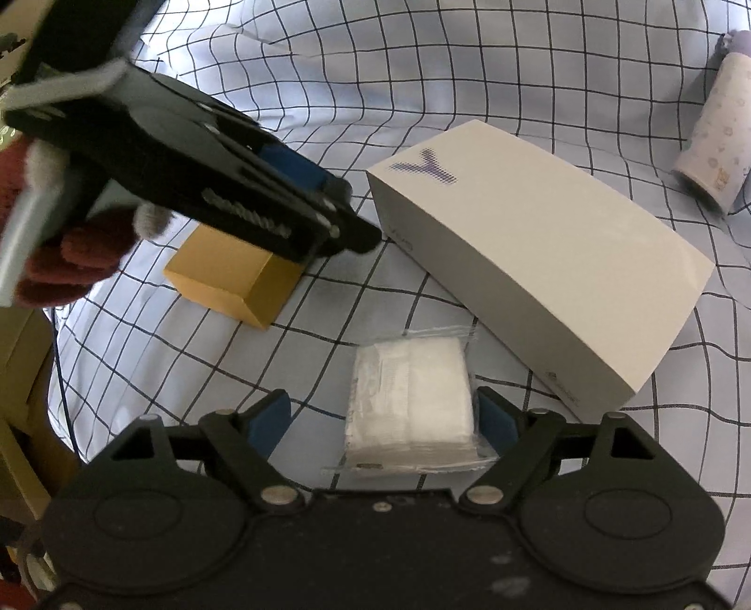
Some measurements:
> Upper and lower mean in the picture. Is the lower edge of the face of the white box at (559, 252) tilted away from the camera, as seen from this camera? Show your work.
Normal (right, down, forward): (-0.21, -0.57, -0.79)
Result: no
